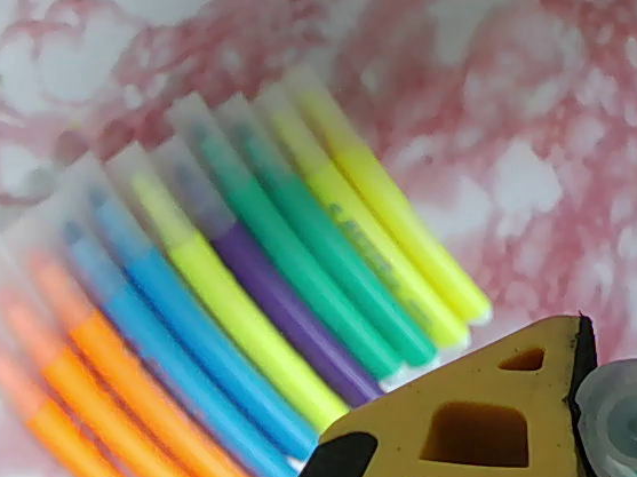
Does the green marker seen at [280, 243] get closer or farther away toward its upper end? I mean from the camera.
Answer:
Closer.
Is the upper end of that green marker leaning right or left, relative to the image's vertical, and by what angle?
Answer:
Left by 38°.
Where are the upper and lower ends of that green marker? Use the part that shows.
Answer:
[180, 100] and [393, 375]
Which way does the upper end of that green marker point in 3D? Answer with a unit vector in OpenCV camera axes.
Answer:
[-0.59, -0.77, -0.26]
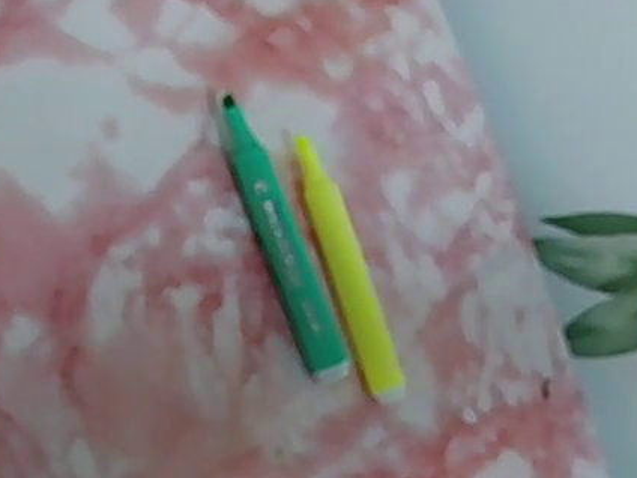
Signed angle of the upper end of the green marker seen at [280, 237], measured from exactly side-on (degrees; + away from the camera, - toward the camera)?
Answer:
2
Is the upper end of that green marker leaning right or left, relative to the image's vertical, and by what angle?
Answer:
Left by 21°.
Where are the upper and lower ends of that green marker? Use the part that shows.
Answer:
[225, 96] and [334, 379]
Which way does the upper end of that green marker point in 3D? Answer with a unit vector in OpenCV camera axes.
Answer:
[-0.36, -0.93, 0.02]
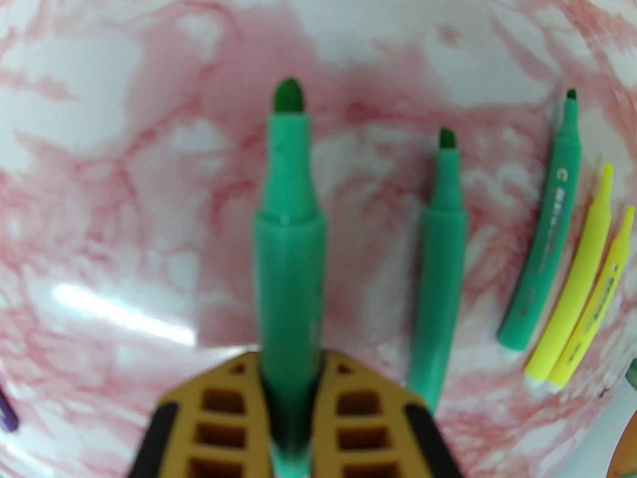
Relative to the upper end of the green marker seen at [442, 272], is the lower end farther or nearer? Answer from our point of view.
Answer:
Farther.
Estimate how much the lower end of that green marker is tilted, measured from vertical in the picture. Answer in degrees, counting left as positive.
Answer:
6
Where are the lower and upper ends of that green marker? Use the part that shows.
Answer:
[418, 411] and [445, 129]
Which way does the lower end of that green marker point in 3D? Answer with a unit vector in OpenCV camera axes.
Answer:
[0.01, 0.98, 0.21]
